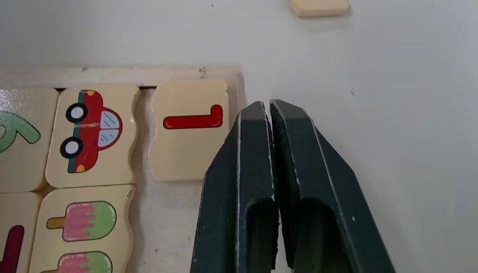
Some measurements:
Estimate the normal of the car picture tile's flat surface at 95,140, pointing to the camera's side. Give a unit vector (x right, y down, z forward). [0.10, -0.25, -0.96]
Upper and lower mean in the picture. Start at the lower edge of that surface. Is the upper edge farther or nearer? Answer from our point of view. Farther.
